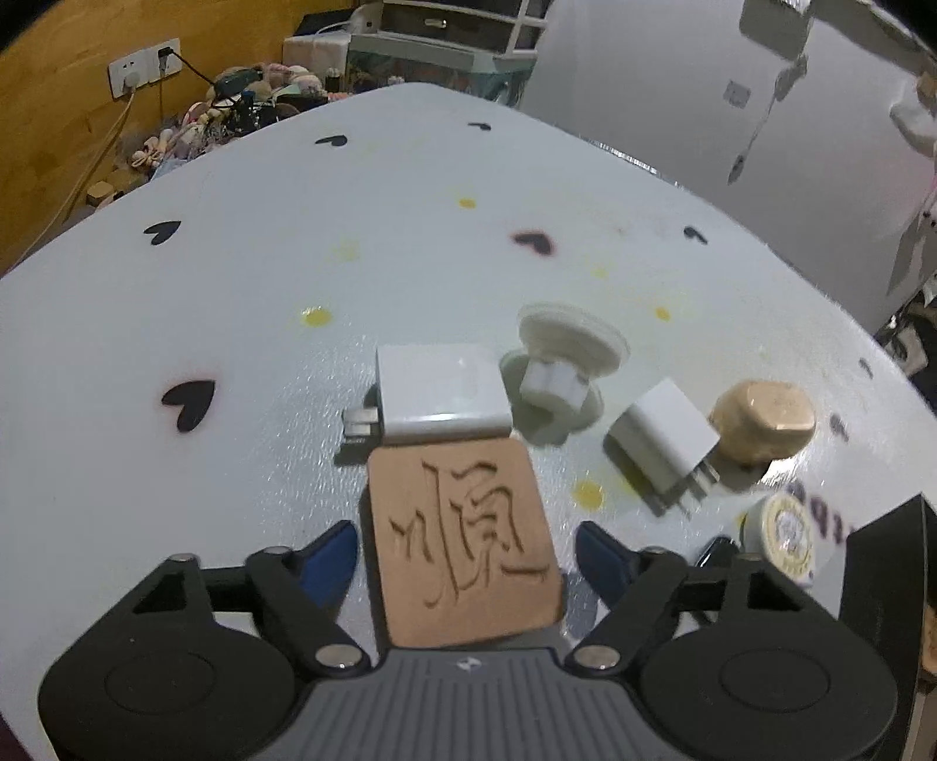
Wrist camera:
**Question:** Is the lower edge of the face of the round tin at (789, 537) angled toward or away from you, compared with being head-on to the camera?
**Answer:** Toward me

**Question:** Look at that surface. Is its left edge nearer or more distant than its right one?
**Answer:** Nearer

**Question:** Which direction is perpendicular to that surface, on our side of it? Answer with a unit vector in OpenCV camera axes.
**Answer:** (0.20, -0.57, -0.80)

